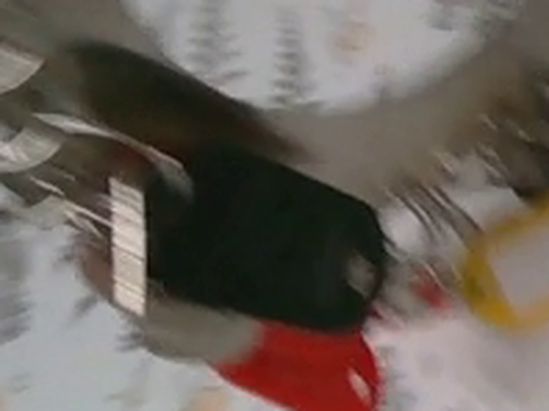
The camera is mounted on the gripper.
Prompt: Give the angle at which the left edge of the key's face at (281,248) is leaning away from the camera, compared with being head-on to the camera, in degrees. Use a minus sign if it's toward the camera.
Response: -36

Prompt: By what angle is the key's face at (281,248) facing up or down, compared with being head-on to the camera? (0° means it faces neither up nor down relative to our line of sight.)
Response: down by 10 deg

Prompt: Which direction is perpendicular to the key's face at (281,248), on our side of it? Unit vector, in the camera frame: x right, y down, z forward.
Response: (0.57, 0.11, -0.81)

